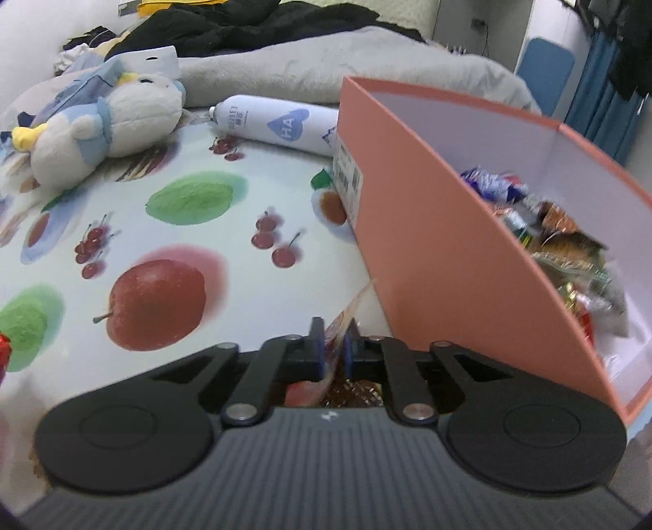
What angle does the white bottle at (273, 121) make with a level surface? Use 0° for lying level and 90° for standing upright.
0 degrees
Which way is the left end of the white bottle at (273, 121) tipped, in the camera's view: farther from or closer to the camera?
Farther
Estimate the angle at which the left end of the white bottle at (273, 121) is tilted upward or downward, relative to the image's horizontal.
11 degrees up
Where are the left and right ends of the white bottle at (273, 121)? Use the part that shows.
(209, 111) and (338, 136)
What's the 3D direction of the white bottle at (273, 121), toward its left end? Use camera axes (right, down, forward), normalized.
(-0.93, -0.33, 0.16)
